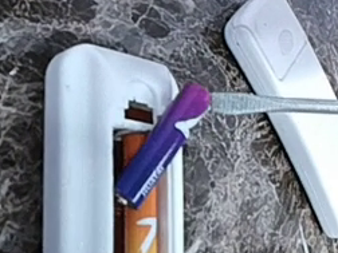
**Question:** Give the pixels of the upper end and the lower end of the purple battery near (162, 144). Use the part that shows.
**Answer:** (201, 86) and (122, 202)

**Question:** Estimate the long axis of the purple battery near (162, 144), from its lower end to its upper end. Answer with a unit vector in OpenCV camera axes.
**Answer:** x=0.54, y=-0.78, z=0.31

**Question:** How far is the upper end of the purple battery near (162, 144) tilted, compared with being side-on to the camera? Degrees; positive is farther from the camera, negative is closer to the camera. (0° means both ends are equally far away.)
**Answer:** 16

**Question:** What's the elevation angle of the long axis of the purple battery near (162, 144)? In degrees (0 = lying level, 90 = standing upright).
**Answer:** 18°

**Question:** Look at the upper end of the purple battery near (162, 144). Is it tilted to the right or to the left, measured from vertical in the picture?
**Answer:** Right

